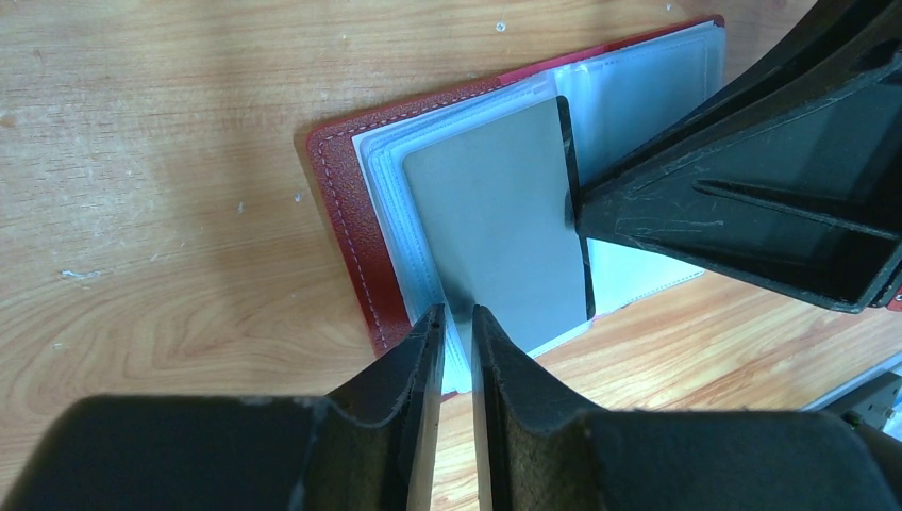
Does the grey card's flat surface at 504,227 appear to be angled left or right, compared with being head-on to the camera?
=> Right.
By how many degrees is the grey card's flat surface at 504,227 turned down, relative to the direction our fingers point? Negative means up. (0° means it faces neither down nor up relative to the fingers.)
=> -32
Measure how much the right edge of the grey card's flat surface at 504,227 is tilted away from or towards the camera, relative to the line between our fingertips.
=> 24 deg away.
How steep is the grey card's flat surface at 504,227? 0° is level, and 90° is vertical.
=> 3 deg.
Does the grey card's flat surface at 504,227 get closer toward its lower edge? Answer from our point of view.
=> No.
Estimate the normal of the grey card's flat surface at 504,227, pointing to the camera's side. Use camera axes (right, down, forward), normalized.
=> [0.40, 0.30, -0.87]
